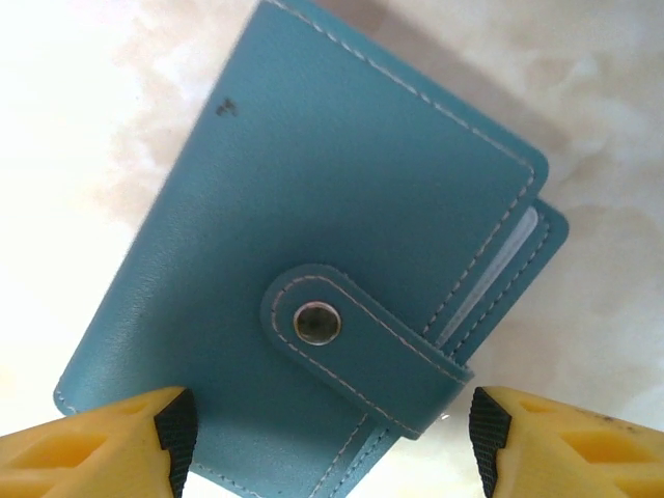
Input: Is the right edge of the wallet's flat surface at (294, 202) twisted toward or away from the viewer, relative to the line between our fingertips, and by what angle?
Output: toward the viewer by 5 deg
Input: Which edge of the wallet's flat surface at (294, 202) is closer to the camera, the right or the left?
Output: the right edge
